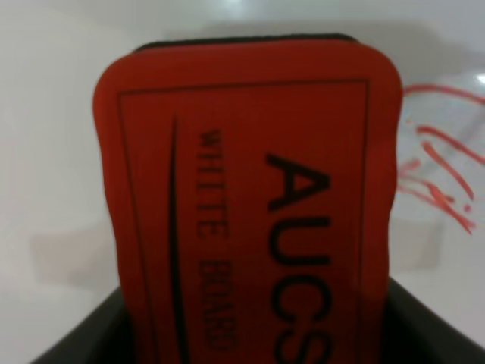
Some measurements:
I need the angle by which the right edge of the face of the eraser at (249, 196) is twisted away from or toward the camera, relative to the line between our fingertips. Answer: 2 degrees toward
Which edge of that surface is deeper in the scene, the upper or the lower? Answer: Lower
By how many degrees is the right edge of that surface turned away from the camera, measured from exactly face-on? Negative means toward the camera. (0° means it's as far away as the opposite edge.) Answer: 0
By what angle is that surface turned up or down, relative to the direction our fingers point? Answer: 7 degrees up
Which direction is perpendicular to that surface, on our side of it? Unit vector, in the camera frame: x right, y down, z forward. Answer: x=-0.01, y=0.27, z=-0.96
